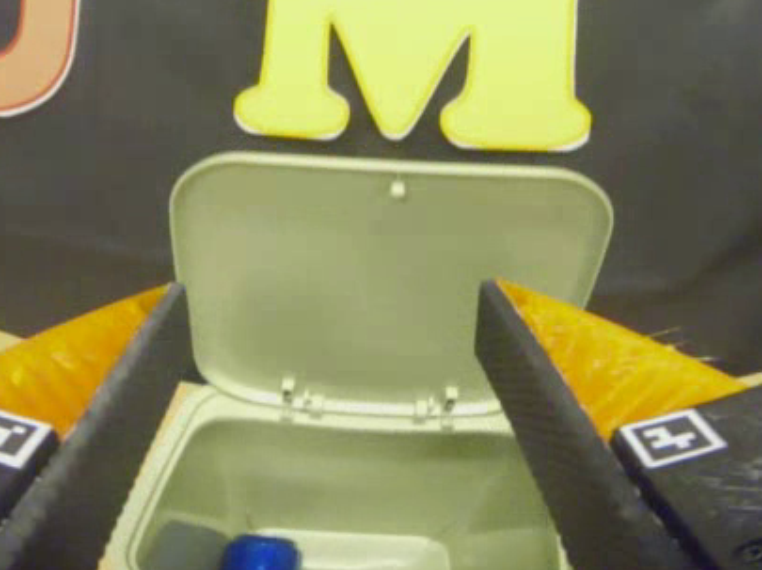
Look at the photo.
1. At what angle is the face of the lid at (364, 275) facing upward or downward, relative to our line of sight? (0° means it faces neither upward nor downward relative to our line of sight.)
42 deg down
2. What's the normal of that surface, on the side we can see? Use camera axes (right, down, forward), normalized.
x=0.01, y=0.68, z=-0.74
